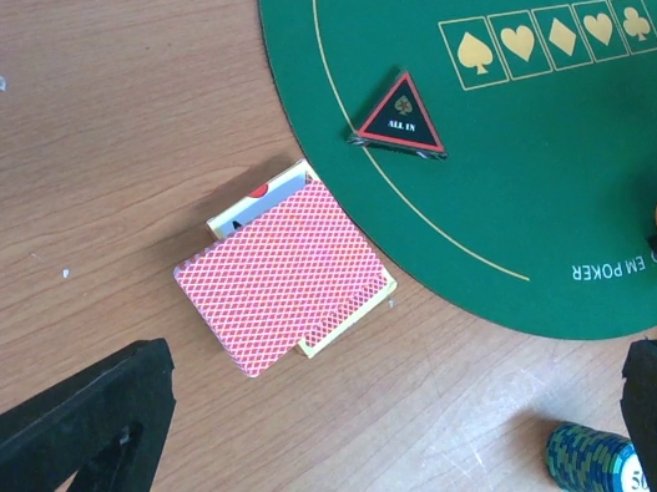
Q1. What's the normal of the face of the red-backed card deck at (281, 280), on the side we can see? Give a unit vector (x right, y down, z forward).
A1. (0.23, -0.14, -0.96)

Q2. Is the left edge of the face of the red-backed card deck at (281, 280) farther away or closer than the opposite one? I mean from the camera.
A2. Closer

